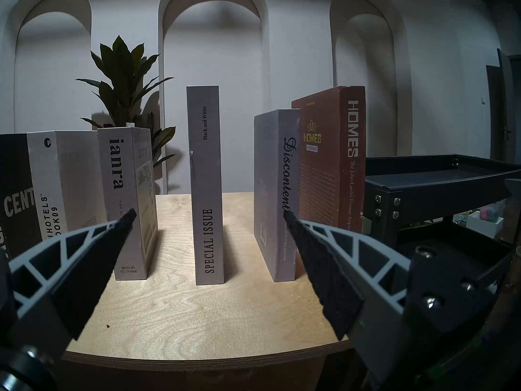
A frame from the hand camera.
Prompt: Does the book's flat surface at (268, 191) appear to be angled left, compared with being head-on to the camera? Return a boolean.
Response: True

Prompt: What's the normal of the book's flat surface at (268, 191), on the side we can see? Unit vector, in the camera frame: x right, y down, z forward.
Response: [-0.97, 0.06, -0.24]

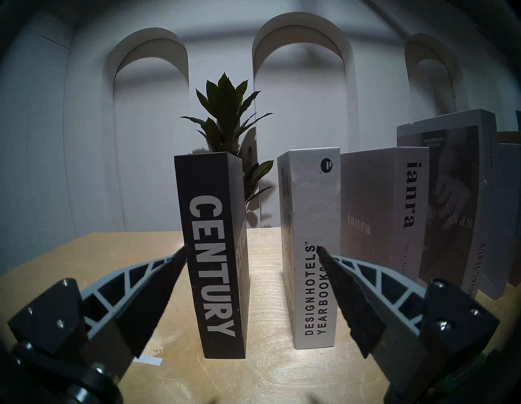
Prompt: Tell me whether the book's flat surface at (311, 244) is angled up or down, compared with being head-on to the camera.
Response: Down.

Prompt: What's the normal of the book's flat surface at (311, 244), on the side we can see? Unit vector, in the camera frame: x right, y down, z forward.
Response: [0.00, 0.17, -0.99]

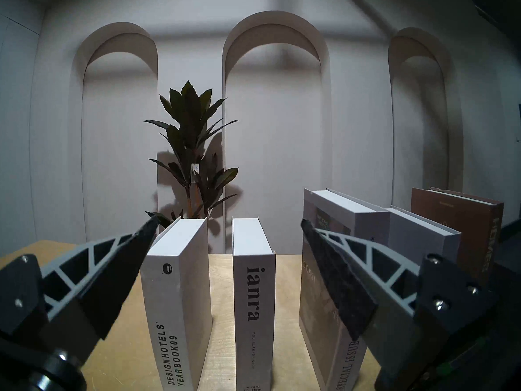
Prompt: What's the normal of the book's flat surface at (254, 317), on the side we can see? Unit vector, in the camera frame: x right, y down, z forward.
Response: [0.15, 0.16, -0.98]

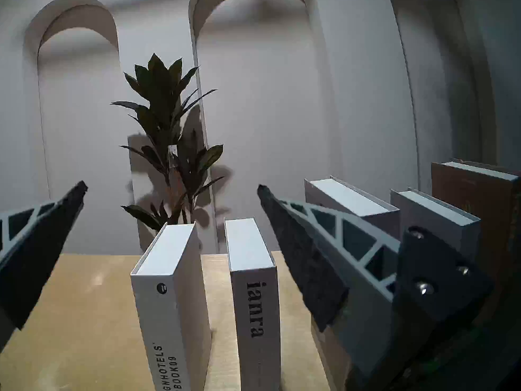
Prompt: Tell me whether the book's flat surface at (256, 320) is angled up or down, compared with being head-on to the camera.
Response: Down.

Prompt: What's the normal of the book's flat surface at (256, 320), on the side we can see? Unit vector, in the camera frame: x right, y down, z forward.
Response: [0.18, 0.24, -0.95]

